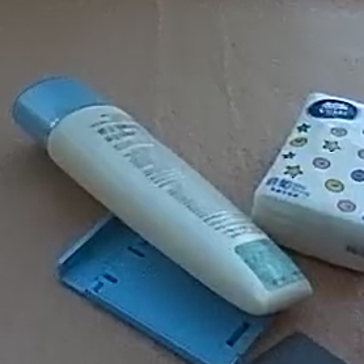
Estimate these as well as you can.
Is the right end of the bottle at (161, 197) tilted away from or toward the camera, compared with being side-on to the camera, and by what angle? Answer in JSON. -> {"direction": "toward", "degrees": 32}
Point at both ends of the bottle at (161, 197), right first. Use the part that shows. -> (294, 312) and (28, 83)
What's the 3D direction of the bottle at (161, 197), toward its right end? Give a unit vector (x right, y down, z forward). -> [0.67, 0.55, -0.50]
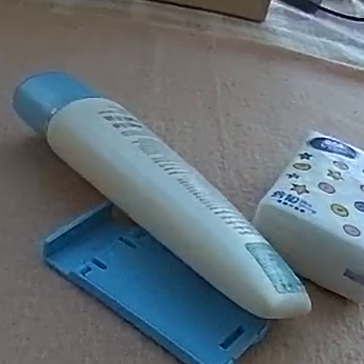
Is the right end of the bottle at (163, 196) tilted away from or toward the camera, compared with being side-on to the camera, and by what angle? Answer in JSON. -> {"direction": "toward", "degrees": 32}
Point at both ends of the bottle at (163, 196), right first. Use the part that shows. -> (297, 322) and (23, 80)
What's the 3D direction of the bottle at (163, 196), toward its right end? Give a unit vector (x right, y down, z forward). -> [0.65, 0.58, -0.49]
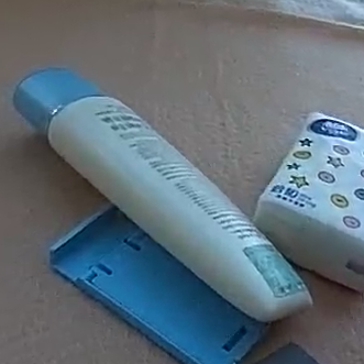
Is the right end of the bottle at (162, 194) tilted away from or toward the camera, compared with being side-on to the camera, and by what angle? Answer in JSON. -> {"direction": "toward", "degrees": 30}
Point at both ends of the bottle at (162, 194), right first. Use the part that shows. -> (295, 319) and (25, 76)
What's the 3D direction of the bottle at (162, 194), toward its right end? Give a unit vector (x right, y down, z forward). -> [0.66, 0.59, -0.46]
